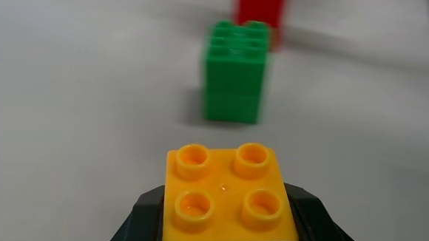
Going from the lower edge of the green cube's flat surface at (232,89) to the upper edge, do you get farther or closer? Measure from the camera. Closer.
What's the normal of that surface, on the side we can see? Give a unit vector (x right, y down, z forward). [-0.12, 0.62, -0.78]
